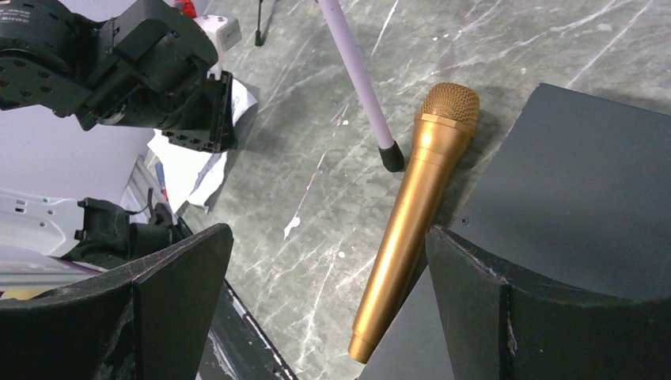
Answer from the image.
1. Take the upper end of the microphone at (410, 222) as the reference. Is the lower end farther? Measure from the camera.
yes
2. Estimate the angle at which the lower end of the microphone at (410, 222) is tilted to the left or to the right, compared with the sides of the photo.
20 deg left
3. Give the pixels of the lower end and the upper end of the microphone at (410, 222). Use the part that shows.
(357, 361) and (460, 85)
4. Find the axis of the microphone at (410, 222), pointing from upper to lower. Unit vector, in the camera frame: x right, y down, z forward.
(-0.32, 0.94, 0.13)
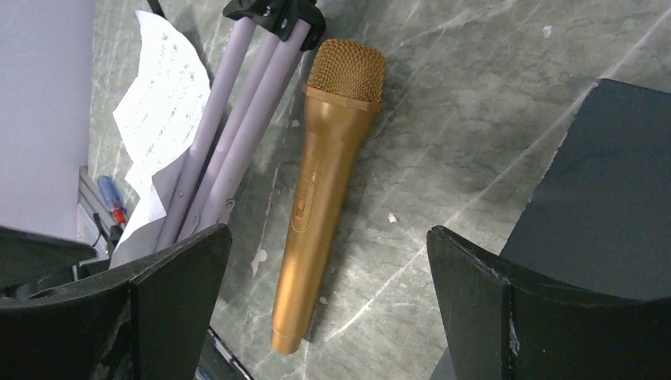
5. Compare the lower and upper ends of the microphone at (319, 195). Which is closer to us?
upper
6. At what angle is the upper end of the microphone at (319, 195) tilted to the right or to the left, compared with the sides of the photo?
13 deg right
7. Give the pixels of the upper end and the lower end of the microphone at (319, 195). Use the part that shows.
(355, 42) and (282, 353)
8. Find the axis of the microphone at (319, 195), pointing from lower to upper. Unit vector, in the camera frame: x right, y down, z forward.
(0.23, -0.89, -0.39)
